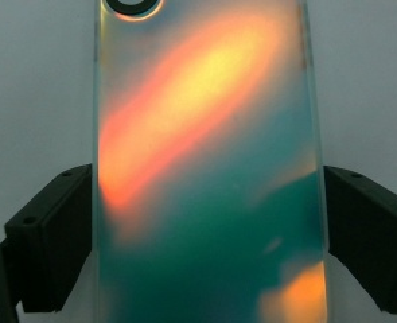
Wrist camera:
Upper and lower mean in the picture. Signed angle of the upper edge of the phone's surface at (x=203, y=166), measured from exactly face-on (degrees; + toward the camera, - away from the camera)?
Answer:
-7
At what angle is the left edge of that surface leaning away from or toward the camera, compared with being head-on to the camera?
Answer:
toward by 6°
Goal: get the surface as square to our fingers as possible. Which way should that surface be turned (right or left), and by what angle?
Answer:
turn it left by 2°
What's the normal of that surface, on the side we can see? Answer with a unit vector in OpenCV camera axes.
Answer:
(0.08, -0.14, -0.99)
